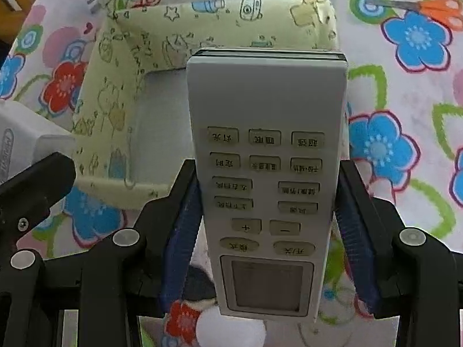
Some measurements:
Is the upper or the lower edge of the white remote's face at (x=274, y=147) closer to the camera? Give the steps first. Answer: Normal (right, down, forward): x=-0.22, y=0.54, z=-0.81
Result: upper
